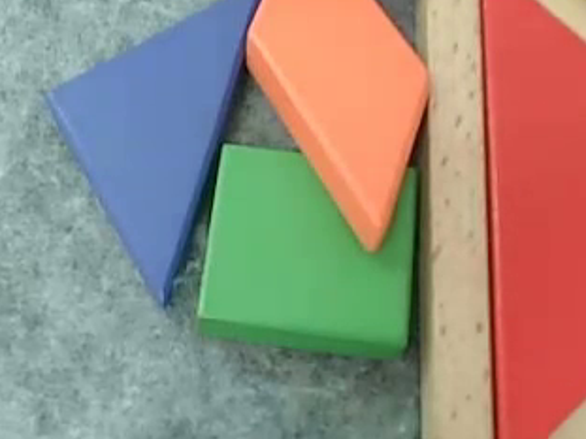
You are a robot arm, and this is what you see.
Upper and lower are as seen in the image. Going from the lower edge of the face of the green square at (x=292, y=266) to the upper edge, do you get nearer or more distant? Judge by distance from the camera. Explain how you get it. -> Normal (right, down, forward): [0.14, -0.42, -0.90]
Result: More distant
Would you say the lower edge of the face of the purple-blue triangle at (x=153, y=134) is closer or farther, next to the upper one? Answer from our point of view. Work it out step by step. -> Normal (right, down, forward): [0.09, -0.37, -0.92]
Result: Closer
